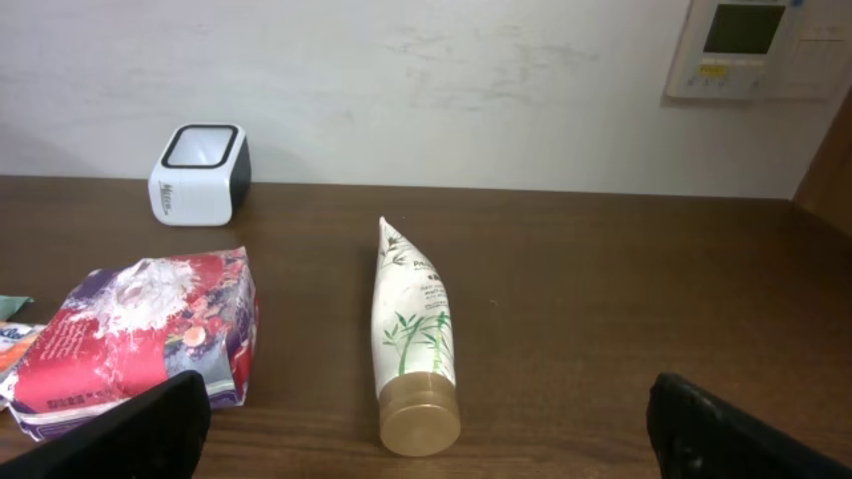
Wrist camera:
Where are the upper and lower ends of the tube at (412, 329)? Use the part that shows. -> (400, 216) and (425, 455)
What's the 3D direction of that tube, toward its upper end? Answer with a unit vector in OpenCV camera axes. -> (-0.11, -0.58, 0.81)
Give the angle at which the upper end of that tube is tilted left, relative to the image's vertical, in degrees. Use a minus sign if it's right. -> 6
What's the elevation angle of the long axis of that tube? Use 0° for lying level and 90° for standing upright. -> 6 degrees
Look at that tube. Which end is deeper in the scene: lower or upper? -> Upper
